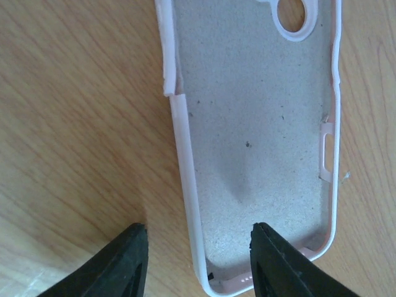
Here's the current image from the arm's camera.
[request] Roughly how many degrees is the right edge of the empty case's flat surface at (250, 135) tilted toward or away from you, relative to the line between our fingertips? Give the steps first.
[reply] Normal (right, down, forward): x=0.38, y=0.17, z=-0.91
Line between the fingertips: x=1.00, y=-0.01, z=-0.01
Result: 23 degrees away
